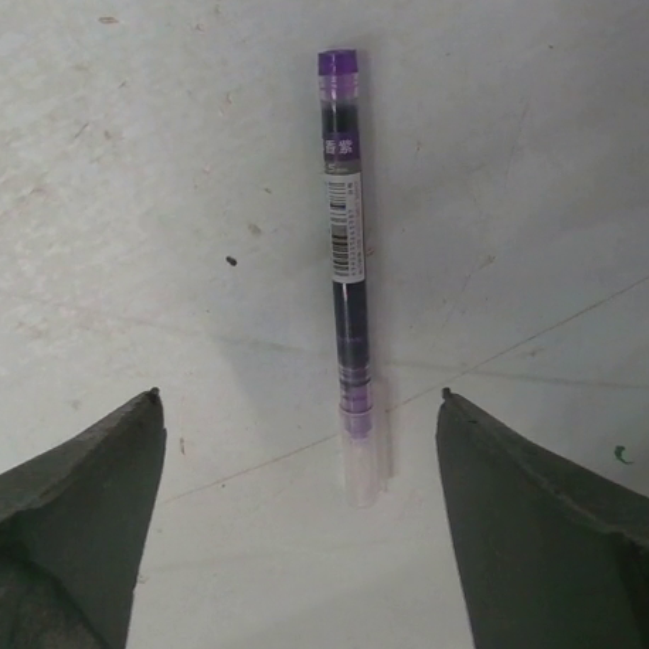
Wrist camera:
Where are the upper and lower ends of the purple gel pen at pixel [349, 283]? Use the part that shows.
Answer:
[334, 49] and [363, 505]
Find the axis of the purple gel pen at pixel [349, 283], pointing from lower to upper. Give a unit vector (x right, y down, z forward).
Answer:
x=-0.08, y=-0.88, z=-0.48
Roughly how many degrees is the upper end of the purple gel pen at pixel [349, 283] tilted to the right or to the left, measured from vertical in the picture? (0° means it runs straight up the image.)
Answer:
4° left
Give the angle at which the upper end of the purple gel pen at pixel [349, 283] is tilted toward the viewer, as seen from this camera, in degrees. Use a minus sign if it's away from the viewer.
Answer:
28
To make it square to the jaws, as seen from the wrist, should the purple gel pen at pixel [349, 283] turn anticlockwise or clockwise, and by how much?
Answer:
Turn it 6° clockwise
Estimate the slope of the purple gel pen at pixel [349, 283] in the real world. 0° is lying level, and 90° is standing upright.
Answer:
0°
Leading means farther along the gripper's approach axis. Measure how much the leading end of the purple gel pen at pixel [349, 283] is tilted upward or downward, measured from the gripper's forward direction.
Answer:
68° up
